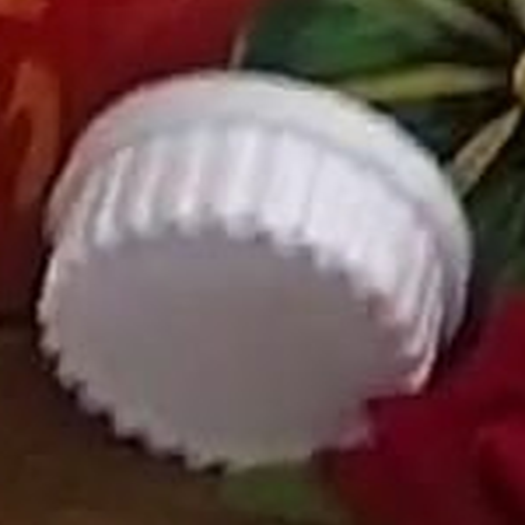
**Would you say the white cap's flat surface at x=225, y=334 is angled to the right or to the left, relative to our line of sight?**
left

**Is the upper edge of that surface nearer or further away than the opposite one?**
nearer

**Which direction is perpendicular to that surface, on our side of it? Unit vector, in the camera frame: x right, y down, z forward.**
x=-0.20, y=0.62, z=-0.76

